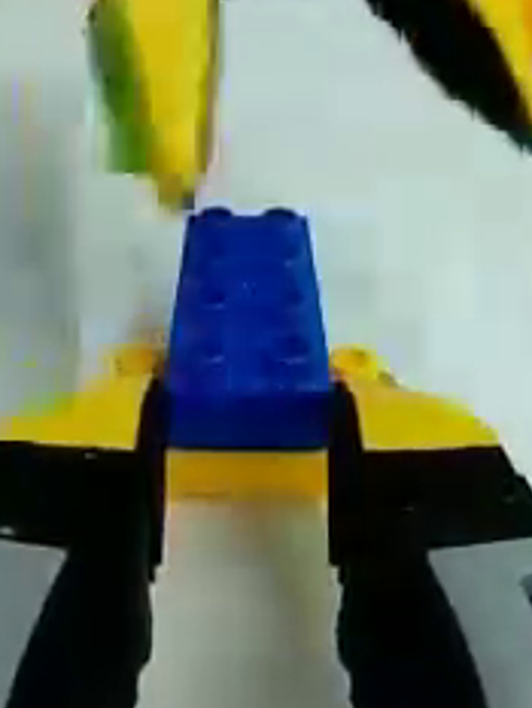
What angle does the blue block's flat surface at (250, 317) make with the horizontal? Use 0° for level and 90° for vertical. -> 2°
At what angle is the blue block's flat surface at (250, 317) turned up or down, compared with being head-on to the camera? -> 48° up
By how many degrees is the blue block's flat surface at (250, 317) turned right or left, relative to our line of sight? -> 0°
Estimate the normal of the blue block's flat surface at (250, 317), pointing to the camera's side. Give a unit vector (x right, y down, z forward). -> (0.01, -0.70, -0.71)
